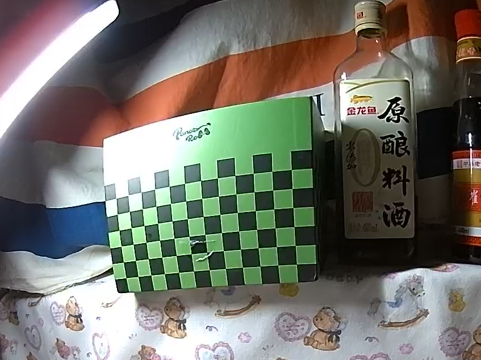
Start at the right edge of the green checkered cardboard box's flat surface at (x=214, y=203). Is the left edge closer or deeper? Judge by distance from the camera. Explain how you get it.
Normal (right, down, forward): x=-0.30, y=-0.04, z=-0.95
Result: Deeper.
